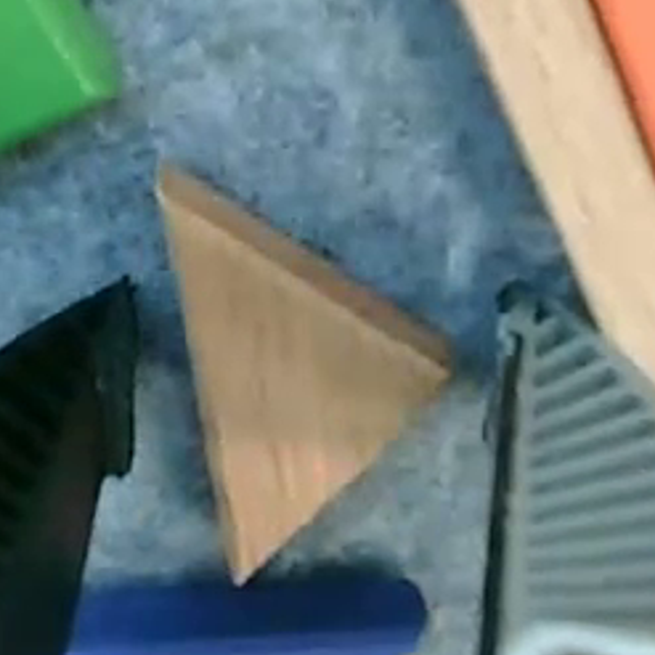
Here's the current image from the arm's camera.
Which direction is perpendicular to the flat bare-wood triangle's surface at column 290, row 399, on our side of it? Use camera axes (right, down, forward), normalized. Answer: [0.23, 0.55, -0.80]
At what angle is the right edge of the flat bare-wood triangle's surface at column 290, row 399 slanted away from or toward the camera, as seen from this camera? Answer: Away by 14 degrees.
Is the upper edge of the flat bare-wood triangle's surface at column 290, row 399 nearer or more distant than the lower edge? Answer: Nearer.
